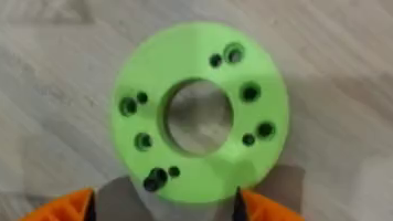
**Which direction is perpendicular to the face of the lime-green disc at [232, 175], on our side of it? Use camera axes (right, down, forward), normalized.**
[-0.12, 0.01, -0.99]

